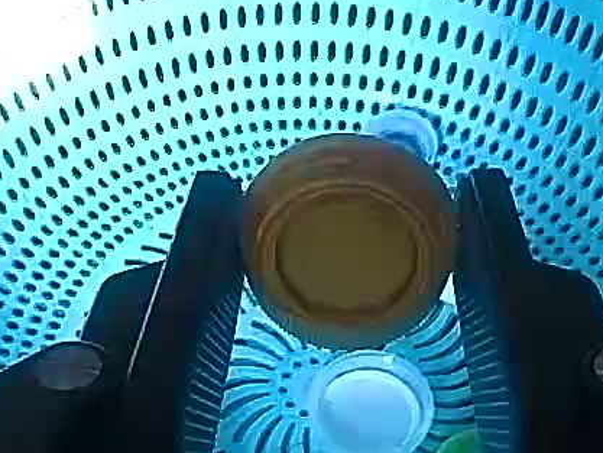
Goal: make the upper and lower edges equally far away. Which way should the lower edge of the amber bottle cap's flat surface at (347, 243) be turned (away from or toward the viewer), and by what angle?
turn it toward the viewer by 6 degrees

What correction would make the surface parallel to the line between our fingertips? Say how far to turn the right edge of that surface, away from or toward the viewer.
turn it away from the viewer by 1 degree

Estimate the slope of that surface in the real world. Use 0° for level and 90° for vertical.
37 degrees

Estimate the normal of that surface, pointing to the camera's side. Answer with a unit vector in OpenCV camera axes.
x=-0.04, y=0.08, z=-1.00

